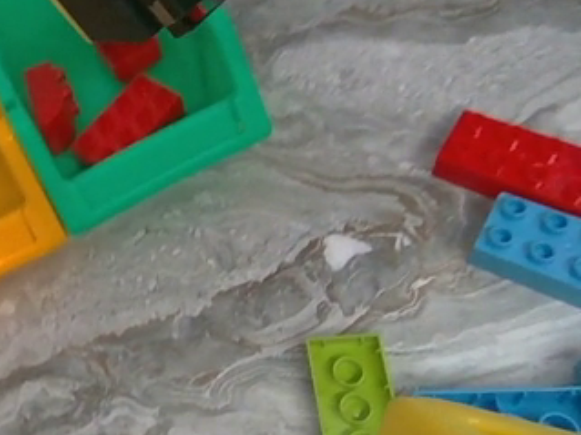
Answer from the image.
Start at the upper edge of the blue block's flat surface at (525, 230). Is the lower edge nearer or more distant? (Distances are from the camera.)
Nearer.
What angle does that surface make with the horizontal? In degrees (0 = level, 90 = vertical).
2 degrees.
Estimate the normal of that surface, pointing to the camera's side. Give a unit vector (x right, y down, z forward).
[-0.05, -0.42, -0.91]
